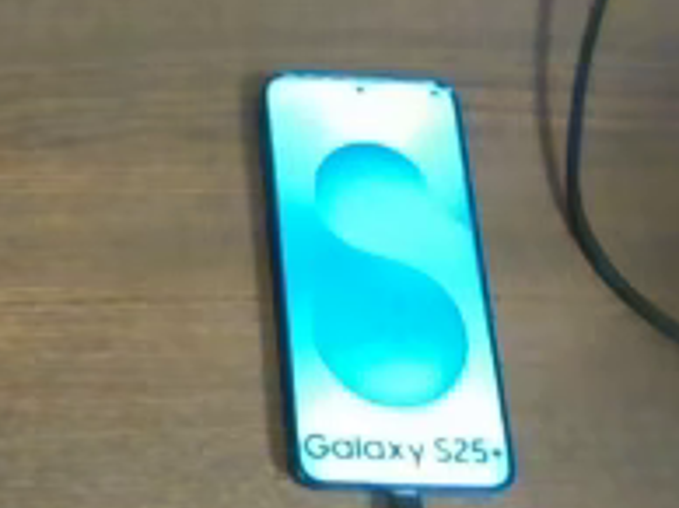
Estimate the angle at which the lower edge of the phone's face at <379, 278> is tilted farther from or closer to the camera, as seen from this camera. Closer by 26°.
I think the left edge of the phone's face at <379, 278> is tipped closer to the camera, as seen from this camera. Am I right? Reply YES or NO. YES
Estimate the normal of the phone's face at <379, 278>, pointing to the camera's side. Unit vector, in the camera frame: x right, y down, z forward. (0.36, -0.42, -0.83)
